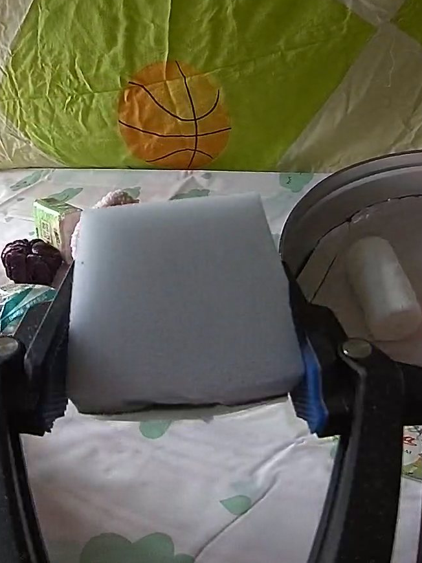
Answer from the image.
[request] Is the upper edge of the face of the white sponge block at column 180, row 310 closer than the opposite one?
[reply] No
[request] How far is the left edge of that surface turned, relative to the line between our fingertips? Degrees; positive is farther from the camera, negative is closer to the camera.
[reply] 2
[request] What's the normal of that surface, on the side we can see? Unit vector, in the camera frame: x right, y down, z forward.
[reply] x=0.04, y=-0.43, z=-0.90
